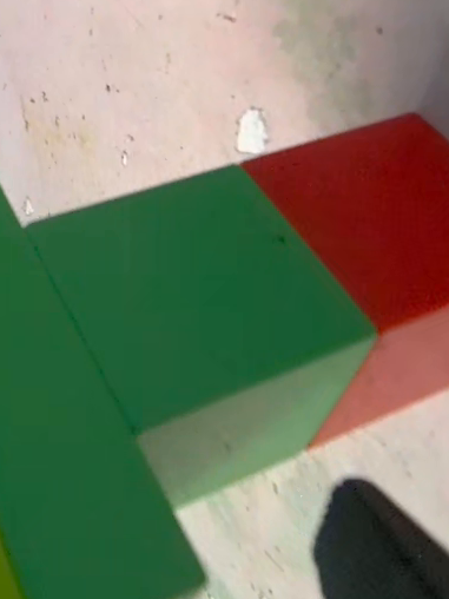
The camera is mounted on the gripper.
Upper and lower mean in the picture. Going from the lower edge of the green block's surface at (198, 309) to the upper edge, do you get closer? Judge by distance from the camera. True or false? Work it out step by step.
Normal (right, down, forward): [0.32, -0.55, -0.77]
Result: false
